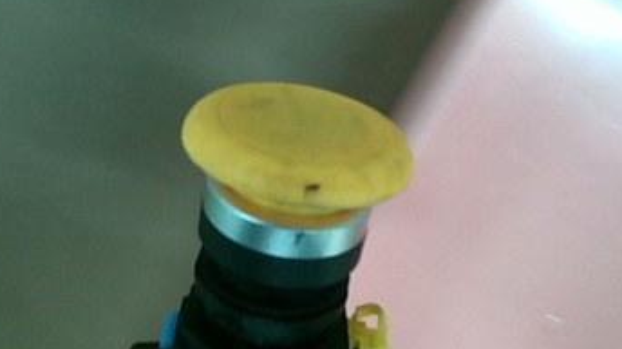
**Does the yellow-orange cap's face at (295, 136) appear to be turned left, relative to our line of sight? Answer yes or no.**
no

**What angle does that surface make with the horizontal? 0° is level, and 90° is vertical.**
75 deg

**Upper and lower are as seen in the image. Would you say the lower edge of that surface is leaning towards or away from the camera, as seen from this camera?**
towards the camera

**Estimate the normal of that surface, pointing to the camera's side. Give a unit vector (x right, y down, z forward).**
(0.14, -0.81, -0.57)

